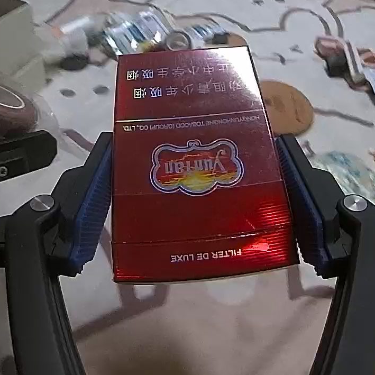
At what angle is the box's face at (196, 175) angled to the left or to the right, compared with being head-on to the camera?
1° to the left.
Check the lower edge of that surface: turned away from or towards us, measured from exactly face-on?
Towards us.
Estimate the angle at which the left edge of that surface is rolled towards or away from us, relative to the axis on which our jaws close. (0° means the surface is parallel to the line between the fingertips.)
1° away from us.
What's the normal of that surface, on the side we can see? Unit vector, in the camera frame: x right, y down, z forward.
(-0.04, -0.28, -0.96)
